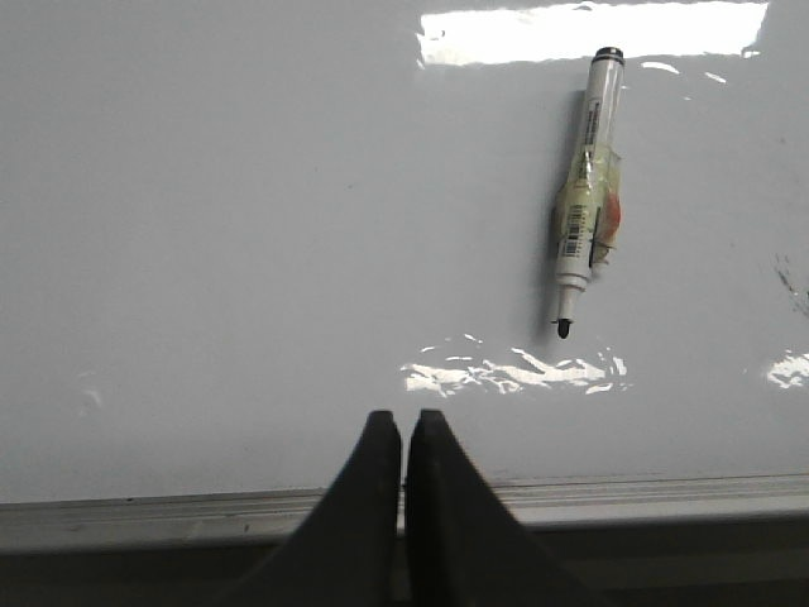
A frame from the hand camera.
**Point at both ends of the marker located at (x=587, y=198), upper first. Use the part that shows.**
(x=611, y=47) and (x=566, y=338)

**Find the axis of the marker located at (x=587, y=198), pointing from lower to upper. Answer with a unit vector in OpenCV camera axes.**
[0.20, -0.96, 0.18]

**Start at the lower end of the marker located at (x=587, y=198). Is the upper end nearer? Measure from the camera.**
no

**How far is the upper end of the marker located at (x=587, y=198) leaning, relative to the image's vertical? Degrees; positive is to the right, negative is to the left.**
9

